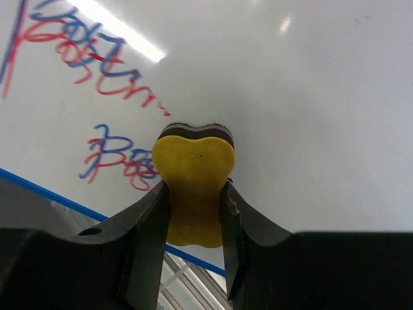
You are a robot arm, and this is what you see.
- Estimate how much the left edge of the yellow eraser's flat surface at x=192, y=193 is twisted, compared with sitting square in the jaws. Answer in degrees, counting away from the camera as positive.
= 2
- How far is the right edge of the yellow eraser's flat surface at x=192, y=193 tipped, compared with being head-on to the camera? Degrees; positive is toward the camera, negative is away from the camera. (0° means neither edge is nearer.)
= 6
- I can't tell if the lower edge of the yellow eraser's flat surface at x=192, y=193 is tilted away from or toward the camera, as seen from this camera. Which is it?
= away from the camera
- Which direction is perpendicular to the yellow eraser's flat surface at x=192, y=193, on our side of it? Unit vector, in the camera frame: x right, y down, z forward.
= (-0.04, 0.49, -0.87)
